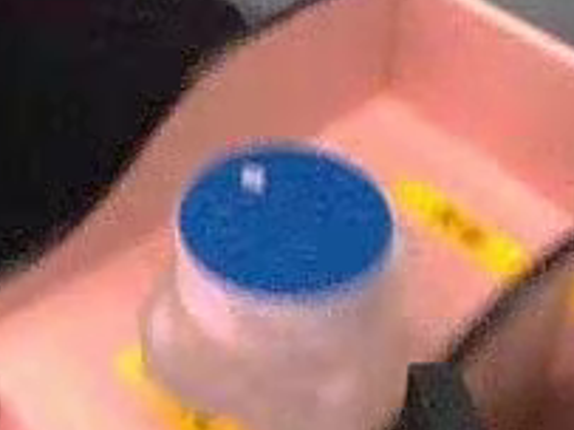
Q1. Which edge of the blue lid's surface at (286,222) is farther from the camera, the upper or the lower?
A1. upper

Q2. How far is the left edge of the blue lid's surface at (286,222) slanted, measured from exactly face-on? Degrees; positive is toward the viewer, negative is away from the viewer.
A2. 0

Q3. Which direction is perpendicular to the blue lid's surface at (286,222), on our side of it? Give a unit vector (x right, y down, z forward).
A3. (0.00, -0.73, -0.69)

